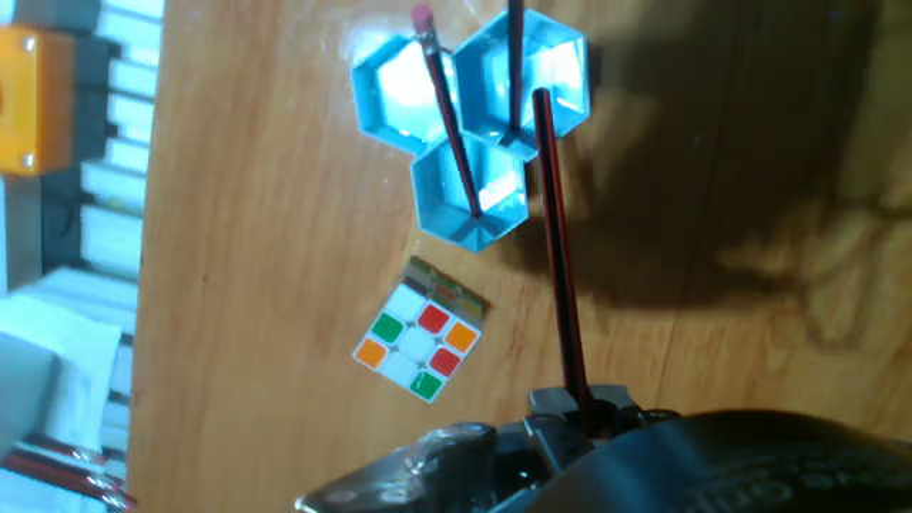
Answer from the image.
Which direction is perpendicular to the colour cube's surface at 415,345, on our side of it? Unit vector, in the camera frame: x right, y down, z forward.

x=-0.04, y=0.30, z=-0.95

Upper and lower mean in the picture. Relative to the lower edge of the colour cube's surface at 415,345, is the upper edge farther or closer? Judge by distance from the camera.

closer

